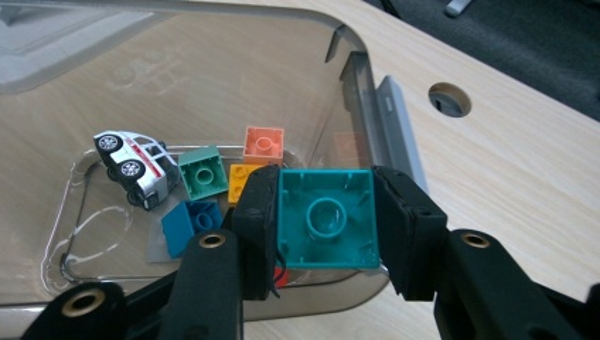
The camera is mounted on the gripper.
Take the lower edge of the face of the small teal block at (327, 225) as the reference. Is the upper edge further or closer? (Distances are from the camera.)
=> further
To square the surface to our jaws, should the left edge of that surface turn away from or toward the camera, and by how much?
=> turn it toward the camera by 2 deg
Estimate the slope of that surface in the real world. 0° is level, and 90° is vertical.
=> 9 deg
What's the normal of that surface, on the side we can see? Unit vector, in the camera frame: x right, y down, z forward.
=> [-0.02, -0.37, -0.93]
